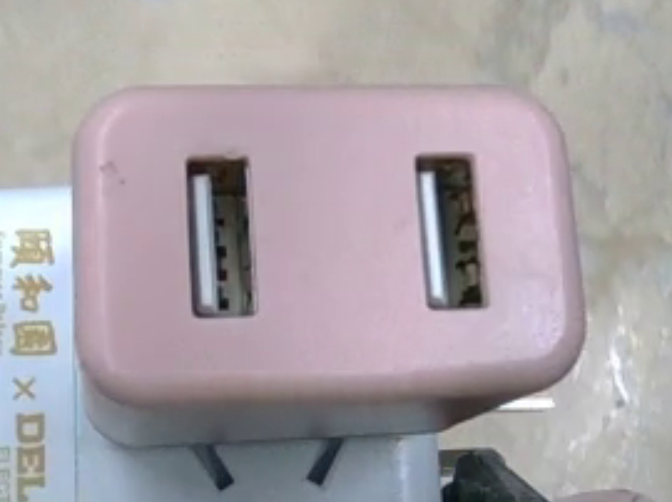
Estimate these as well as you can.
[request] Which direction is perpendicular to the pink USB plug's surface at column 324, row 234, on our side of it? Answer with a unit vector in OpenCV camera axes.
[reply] [0.11, -0.25, -0.96]
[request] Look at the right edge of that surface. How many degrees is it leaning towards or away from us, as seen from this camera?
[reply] 6° away.
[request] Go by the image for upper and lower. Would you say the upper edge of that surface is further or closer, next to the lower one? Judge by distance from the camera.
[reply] Further.
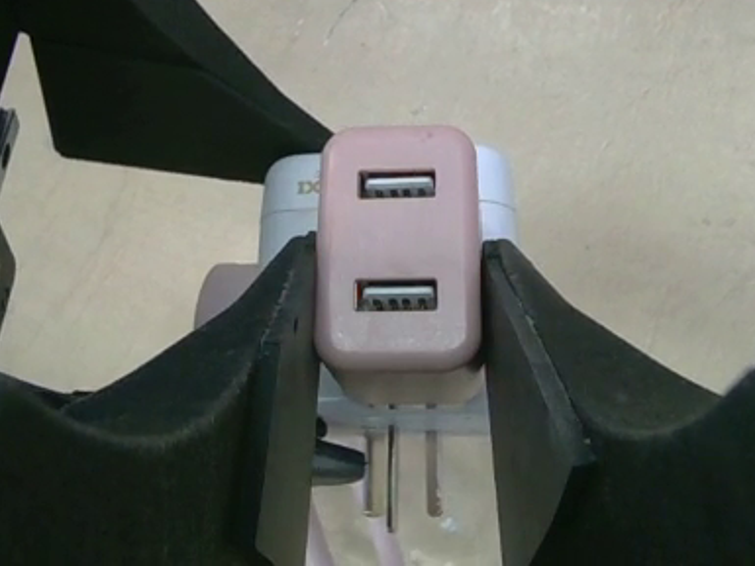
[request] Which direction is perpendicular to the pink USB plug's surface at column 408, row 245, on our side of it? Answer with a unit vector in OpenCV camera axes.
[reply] [-0.11, -0.24, -0.96]
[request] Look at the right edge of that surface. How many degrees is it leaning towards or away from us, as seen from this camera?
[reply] 5° towards.
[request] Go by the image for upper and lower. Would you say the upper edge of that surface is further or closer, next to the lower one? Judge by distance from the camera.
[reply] Further.
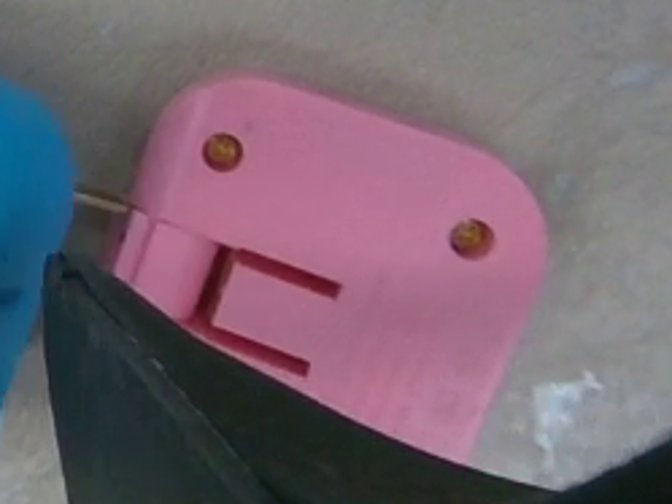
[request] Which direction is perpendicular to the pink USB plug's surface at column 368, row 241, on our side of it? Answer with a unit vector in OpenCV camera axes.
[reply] [0.07, 0.22, -0.97]
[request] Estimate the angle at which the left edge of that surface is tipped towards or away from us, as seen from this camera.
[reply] 6° towards.
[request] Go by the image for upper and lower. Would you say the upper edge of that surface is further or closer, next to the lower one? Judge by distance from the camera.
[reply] Closer.
